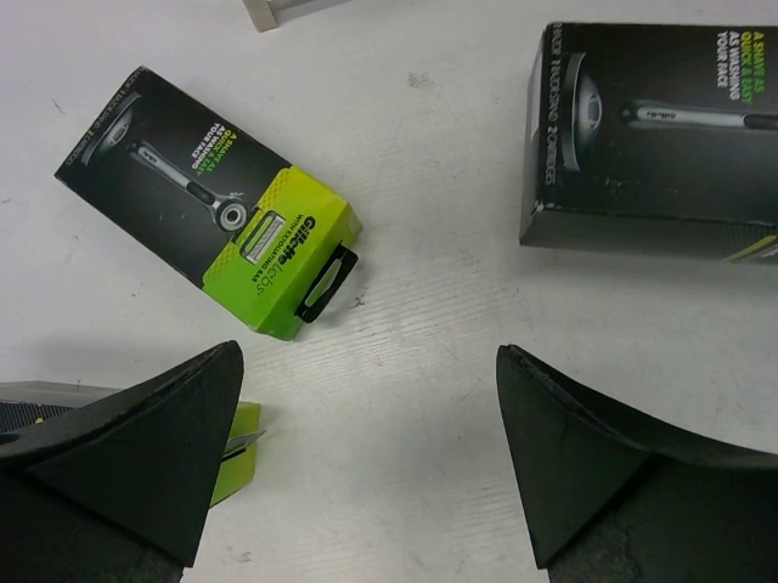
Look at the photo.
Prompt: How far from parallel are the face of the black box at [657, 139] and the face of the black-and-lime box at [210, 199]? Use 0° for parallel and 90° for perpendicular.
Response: 3 deg.

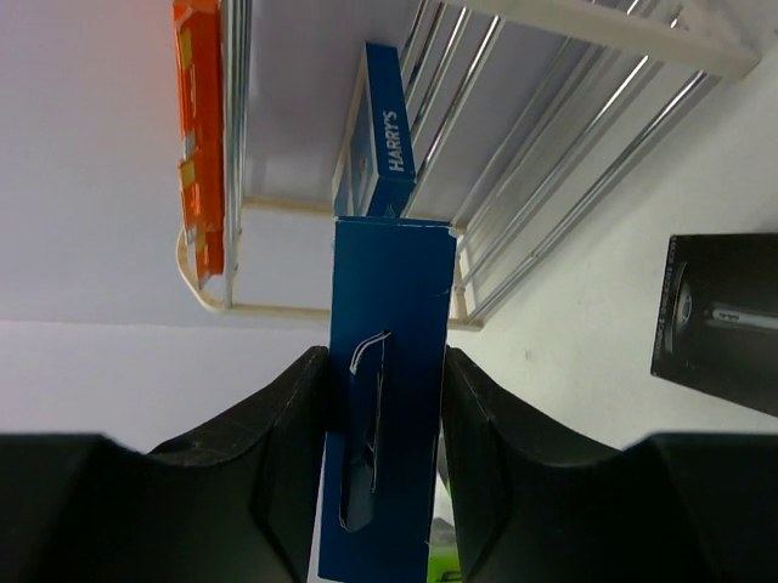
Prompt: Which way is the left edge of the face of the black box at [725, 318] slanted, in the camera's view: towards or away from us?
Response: Away.

